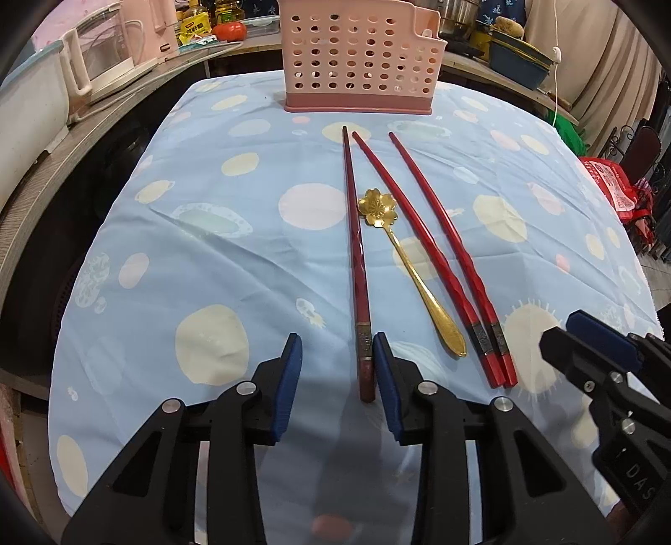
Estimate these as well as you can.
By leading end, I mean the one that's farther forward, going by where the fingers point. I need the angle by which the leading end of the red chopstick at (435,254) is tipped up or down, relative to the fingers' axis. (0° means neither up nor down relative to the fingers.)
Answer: 44° up.
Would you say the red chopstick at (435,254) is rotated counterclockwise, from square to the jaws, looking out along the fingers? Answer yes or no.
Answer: Yes.
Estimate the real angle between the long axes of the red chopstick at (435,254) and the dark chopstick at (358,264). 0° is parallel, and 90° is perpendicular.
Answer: 16°.
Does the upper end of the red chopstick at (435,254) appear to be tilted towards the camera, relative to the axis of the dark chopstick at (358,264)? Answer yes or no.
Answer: Yes.
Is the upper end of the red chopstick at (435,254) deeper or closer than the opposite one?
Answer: Deeper.
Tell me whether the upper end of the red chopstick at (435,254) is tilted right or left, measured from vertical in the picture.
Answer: Left.
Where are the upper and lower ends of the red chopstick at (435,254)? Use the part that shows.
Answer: (353,132) and (499,386)
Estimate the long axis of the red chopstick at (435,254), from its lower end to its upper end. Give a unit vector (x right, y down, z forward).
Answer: x=-0.30, y=-0.83, z=0.48
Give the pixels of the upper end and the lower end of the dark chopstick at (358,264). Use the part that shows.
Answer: (344,125) and (367,402)
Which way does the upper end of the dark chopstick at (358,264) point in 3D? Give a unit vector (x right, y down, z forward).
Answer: x=-0.02, y=-0.86, z=0.51
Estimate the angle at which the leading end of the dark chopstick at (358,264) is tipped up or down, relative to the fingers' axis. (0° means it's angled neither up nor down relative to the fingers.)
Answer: 44° up.
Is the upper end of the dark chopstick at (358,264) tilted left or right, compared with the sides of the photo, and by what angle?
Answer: 5° left.
